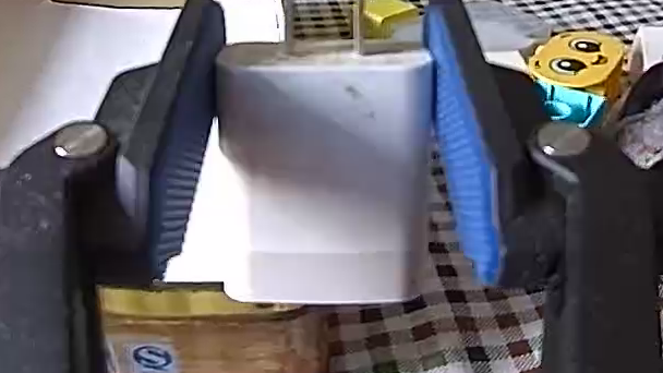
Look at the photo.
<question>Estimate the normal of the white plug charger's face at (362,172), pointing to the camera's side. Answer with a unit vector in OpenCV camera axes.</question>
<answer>x=0.08, y=0.40, z=-0.91</answer>
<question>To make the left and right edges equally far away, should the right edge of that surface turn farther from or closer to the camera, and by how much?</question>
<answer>turn it closer to the camera by 8°</answer>
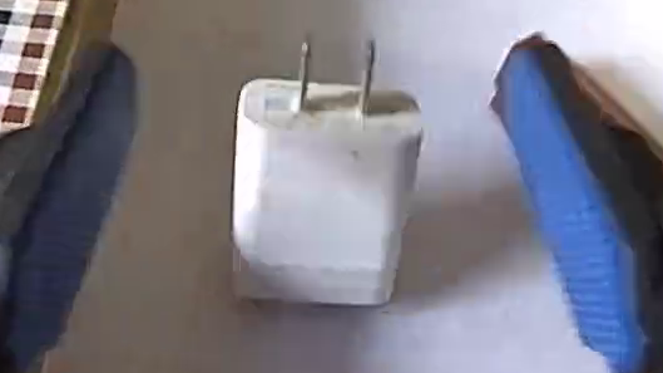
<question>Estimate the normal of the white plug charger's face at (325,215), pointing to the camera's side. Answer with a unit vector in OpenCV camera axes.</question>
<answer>x=-0.02, y=0.65, z=-0.76</answer>
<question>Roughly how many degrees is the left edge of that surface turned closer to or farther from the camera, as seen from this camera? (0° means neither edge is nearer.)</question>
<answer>farther by 2°</answer>
